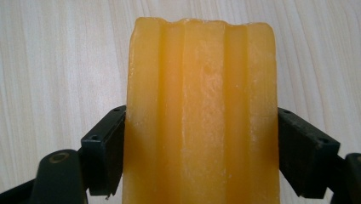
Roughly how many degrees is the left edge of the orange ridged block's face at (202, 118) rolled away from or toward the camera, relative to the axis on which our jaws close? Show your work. Normal (right, down, forward): (-0.01, -0.13, -0.99)
Line between the fingertips: (1.00, 0.01, 0.01)
Result: away by 1°
